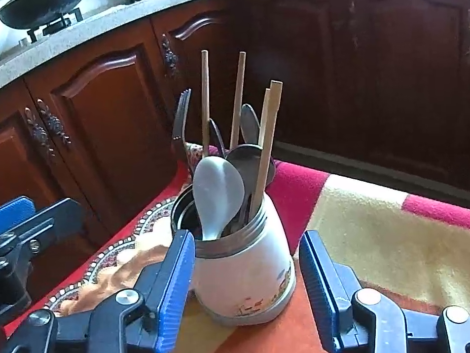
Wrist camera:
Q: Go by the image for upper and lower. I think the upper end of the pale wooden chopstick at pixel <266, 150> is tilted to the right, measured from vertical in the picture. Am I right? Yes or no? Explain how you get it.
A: Ends: upper <276, 81>; lower <254, 218>
Result: yes
